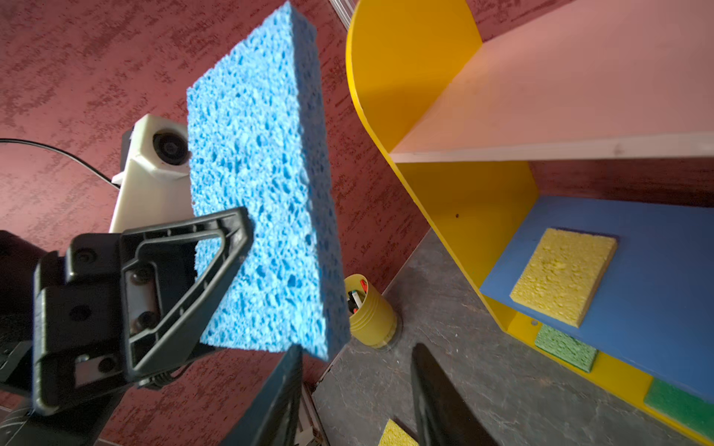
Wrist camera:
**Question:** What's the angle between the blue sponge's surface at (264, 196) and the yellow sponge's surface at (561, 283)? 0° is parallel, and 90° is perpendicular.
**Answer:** 45 degrees

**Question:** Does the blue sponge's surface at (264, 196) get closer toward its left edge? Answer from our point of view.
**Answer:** no

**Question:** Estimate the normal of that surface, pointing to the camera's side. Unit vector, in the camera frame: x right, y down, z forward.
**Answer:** (-0.50, -0.03, -0.87)

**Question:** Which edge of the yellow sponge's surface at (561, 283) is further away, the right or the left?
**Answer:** left

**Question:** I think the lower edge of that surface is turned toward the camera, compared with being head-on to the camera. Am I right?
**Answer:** yes

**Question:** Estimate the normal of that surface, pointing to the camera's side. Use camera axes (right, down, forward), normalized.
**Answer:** (-0.61, -0.65, -0.45)

